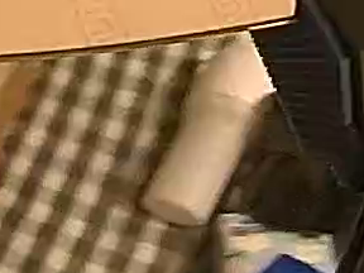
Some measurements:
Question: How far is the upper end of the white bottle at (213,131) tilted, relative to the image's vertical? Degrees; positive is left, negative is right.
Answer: -22

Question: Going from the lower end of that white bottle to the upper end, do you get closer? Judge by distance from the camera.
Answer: no

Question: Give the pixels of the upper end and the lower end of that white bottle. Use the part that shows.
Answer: (248,36) and (174,224)

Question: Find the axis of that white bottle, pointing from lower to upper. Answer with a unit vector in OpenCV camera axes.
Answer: [0.33, -0.91, 0.25]

